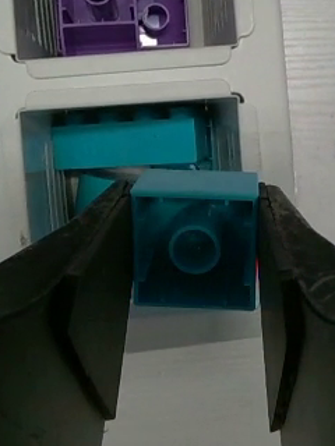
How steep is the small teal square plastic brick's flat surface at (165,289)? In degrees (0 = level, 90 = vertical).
14 degrees

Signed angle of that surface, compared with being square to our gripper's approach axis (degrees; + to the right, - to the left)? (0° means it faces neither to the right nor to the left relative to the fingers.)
-1

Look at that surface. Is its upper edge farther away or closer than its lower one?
closer

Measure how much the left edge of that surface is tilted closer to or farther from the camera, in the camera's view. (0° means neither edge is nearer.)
7 degrees farther from the camera

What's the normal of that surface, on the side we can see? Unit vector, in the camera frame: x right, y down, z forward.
x=-0.11, y=0.37, z=-0.92

